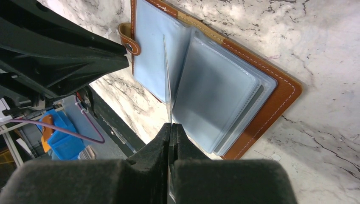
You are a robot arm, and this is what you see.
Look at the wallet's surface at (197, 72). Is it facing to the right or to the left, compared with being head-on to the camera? To the left
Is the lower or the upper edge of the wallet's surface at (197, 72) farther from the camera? The lower edge
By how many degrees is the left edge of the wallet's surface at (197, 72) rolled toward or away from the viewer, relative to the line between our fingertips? Away from the viewer by 46 deg
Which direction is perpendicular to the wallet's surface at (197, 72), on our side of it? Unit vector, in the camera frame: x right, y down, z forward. [-0.72, 0.37, -0.59]
